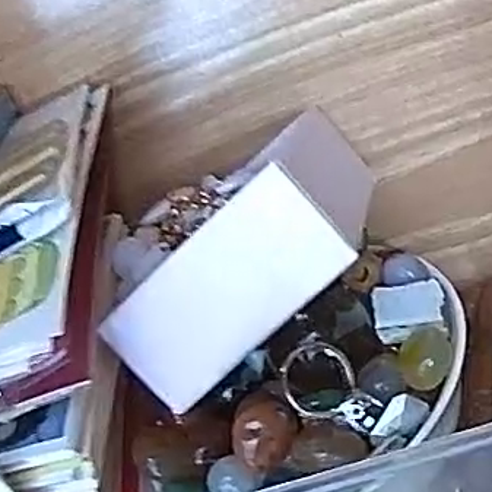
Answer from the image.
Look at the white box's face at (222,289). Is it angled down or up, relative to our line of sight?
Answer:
Down
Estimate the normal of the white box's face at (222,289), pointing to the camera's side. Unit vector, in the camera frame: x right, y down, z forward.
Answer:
x=-0.14, y=0.40, z=-0.90
